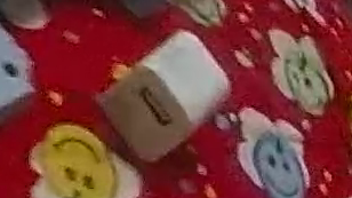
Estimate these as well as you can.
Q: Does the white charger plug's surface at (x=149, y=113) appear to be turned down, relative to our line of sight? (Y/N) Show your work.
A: Normal (right, down, forward): x=-0.44, y=0.36, z=-0.82
Result: Y
